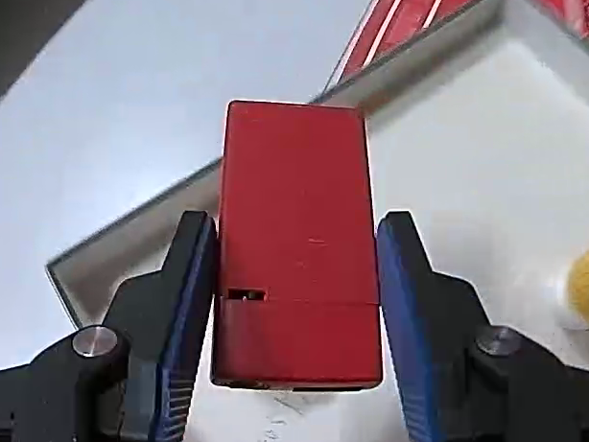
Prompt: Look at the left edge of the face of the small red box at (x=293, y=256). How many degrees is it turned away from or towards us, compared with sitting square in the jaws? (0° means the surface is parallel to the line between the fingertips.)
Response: towards by 6 deg

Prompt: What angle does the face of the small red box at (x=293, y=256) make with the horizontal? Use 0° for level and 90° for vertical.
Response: 4 deg

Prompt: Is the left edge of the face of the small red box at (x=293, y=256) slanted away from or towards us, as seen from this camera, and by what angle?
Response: towards by 7 deg

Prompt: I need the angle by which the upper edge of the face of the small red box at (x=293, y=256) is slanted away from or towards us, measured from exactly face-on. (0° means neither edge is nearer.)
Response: away by 20 deg

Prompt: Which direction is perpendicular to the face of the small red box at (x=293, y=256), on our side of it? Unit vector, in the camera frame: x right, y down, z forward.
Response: x=0.12, y=-0.39, z=-0.91

